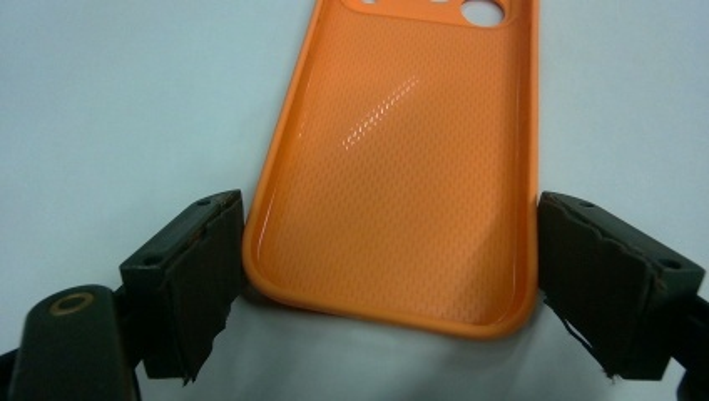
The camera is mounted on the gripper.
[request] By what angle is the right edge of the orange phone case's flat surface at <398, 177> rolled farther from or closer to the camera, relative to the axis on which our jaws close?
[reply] 1° closer
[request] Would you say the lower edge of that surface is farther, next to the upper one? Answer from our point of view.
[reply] no
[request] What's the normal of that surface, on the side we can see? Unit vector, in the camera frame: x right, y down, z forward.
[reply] (-0.02, -0.37, -0.93)
